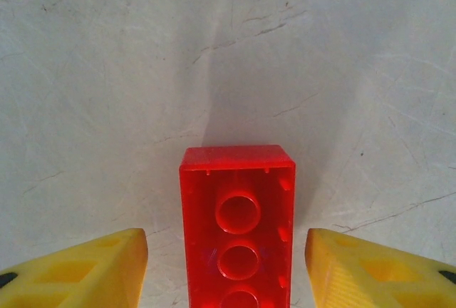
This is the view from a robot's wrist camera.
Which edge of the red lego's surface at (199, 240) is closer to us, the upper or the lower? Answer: the upper edge
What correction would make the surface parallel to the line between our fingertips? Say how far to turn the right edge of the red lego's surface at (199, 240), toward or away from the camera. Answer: turn it toward the camera by 4 degrees
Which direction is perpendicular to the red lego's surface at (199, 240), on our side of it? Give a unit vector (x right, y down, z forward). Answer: (0.08, 0.29, -0.95)
